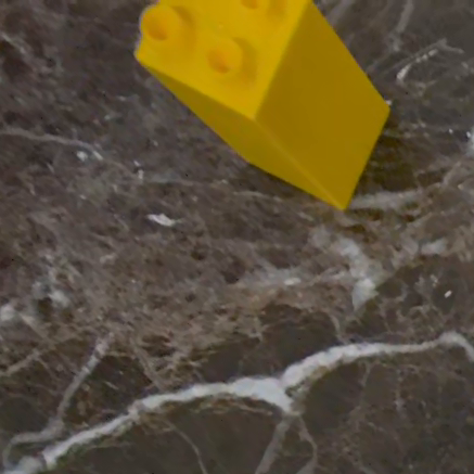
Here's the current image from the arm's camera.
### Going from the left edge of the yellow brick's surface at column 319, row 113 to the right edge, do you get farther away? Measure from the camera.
yes

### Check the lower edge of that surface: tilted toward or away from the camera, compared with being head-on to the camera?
away

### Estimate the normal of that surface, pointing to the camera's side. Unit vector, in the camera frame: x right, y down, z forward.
x=0.68, y=0.29, z=-0.67

